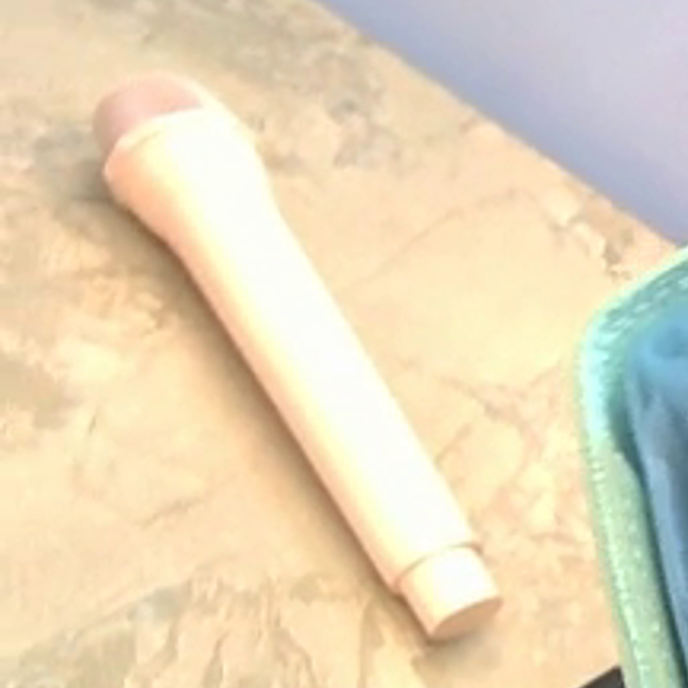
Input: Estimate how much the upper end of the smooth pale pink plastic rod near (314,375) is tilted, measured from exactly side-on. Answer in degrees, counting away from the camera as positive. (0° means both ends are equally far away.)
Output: 33
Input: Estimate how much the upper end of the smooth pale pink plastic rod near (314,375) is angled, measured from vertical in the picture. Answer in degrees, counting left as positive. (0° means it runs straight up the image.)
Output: 32
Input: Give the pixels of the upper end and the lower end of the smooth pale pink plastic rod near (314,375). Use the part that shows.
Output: (130,82) and (472,628)
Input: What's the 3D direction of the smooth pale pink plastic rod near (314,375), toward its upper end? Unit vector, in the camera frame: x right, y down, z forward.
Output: x=-0.41, y=-0.74, z=0.53
